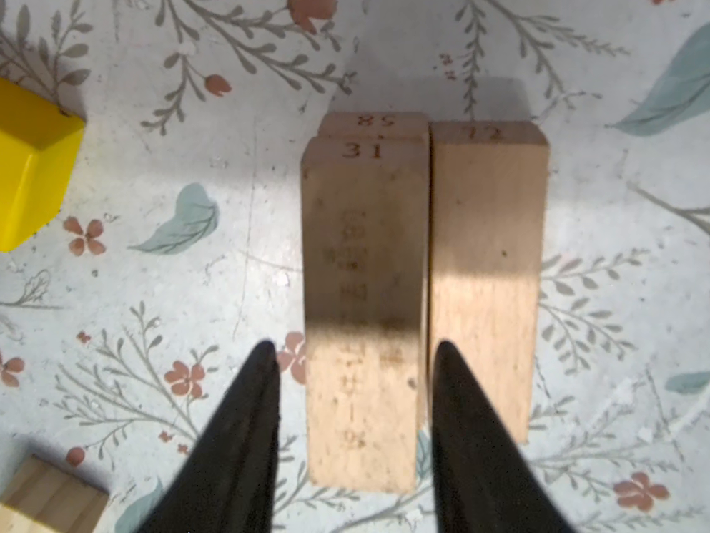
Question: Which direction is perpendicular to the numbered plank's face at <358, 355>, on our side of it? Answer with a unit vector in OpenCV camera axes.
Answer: (-0.13, 0.54, -0.83)

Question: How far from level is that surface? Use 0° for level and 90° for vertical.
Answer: 3°

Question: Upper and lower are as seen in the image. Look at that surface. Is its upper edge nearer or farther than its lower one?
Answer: Nearer

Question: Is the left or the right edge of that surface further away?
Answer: Left

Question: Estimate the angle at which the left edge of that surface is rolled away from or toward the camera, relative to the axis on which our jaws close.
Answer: Away by 8°

